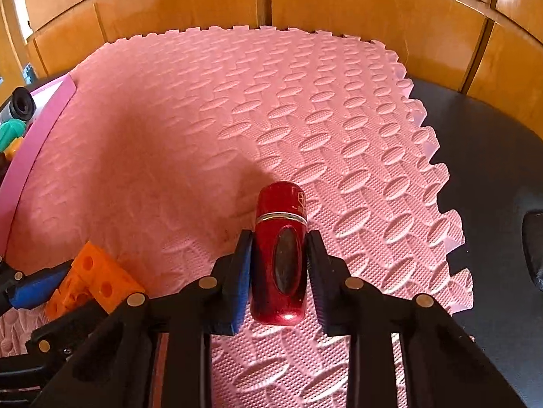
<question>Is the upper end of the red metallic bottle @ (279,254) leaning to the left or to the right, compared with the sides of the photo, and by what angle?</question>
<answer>1 degree to the right</answer>
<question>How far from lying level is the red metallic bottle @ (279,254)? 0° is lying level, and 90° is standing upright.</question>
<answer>3 degrees</answer>
